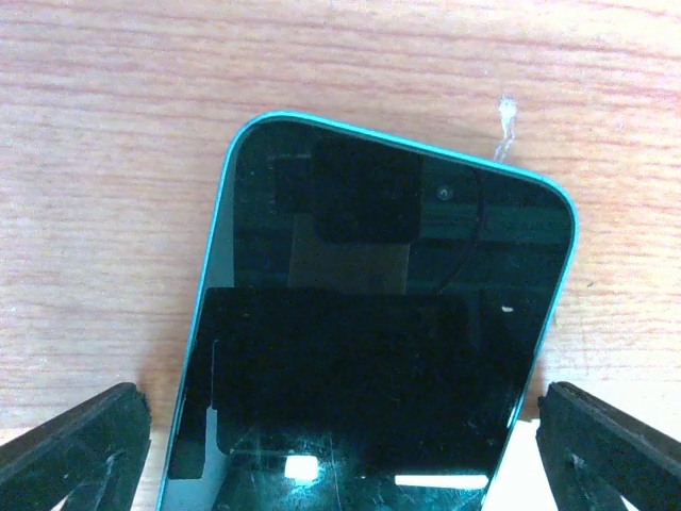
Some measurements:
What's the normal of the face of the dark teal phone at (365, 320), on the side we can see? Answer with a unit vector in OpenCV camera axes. [0.03, 0.17, -0.98]
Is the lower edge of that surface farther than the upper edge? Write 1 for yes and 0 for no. 1
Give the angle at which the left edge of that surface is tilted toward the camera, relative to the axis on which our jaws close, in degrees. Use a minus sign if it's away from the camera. 2
